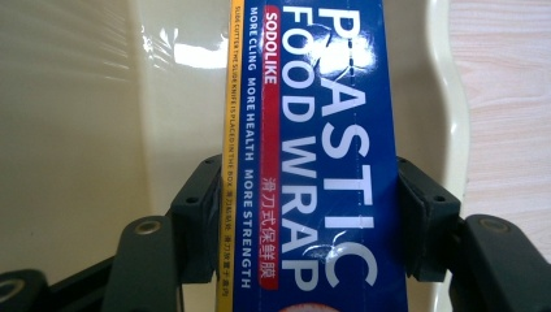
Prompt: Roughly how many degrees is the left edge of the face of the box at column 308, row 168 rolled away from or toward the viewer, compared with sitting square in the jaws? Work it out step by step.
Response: Normal (right, down, forward): x=0.04, y=-0.19, z=-0.98
Line between the fingertips: x=1.00, y=0.00, z=0.00
Result: Toward by 3 degrees

